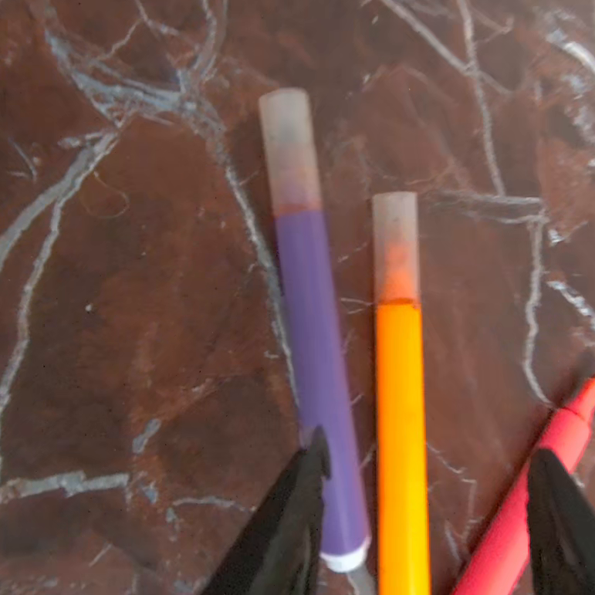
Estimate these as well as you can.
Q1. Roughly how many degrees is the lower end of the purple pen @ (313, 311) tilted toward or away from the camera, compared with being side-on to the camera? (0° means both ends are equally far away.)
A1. 4° away

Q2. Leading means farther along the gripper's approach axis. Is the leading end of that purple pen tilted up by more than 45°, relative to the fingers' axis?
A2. yep

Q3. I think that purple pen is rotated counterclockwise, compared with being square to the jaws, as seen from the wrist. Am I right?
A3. yep

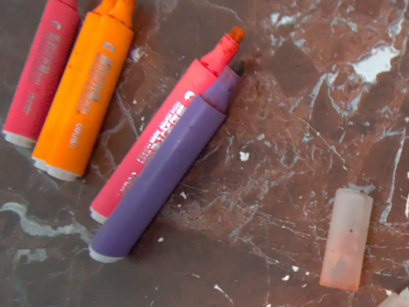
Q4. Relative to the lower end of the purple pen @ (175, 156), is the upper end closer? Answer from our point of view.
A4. yep

